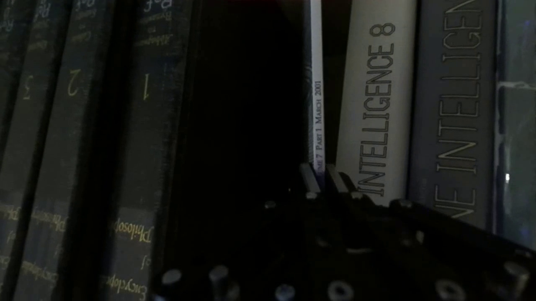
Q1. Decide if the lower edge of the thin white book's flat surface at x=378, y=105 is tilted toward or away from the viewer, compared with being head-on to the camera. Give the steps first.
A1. Normal (right, down, forward): [-0.39, -0.16, -0.91]
Result: Toward the viewer

